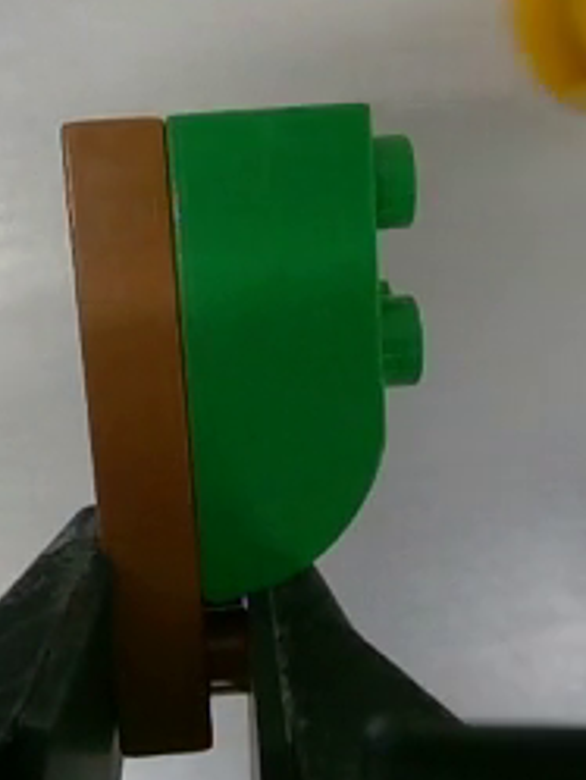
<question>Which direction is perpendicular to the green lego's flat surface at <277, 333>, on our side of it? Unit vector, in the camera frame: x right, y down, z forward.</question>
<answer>(0.12, 0.20, -0.97)</answer>
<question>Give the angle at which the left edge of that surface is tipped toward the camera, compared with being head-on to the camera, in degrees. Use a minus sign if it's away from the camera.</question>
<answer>6</answer>
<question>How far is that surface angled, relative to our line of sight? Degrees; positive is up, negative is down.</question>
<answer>-9</answer>
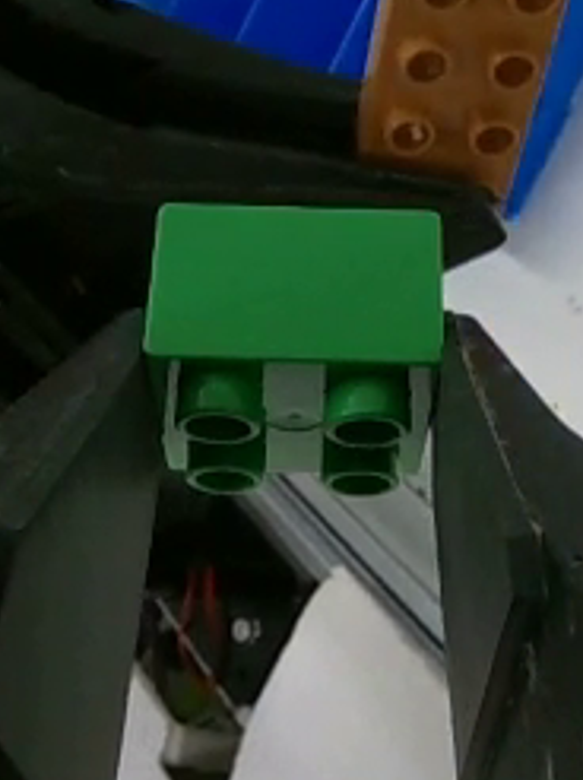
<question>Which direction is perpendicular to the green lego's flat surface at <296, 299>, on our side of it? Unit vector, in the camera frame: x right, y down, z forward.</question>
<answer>(0.01, -0.51, -0.86)</answer>
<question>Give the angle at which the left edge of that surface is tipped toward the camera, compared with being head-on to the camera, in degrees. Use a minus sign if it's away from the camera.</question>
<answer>1</answer>
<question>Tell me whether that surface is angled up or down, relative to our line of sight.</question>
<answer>up</answer>
